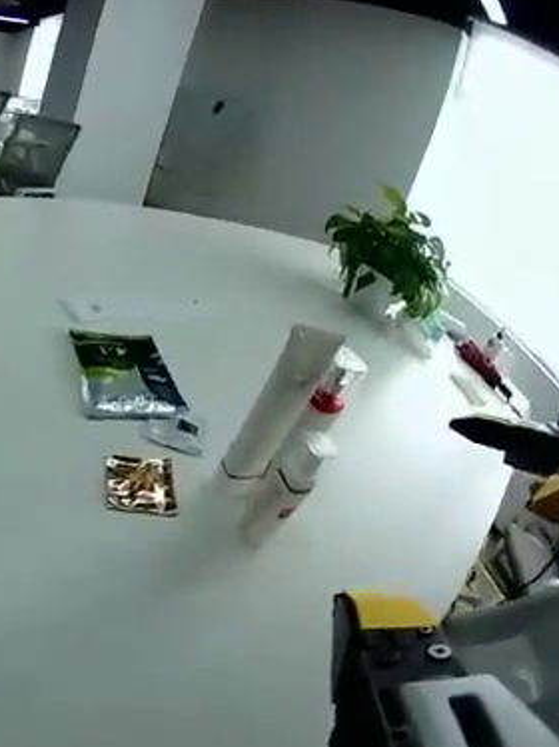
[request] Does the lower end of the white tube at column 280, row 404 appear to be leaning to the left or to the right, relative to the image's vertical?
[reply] to the left
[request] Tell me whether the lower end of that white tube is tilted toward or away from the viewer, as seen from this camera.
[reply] away from the viewer
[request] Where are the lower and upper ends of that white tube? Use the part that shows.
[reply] column 233, row 481 and column 322, row 324
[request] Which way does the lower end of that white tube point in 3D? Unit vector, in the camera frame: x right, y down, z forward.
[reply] (-0.42, 0.79, 0.44)
